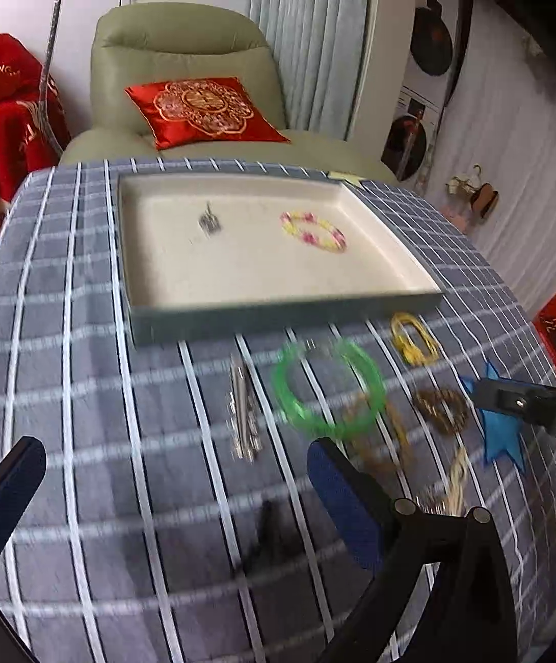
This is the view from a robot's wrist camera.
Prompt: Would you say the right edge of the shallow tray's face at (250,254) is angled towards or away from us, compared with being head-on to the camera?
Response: away from us

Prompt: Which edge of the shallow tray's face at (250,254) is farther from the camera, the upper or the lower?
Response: the upper edge

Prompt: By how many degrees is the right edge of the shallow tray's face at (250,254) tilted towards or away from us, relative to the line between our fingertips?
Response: away from us by 1 deg

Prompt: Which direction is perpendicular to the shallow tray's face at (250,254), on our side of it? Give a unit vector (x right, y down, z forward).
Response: (0.29, -0.63, -0.72)

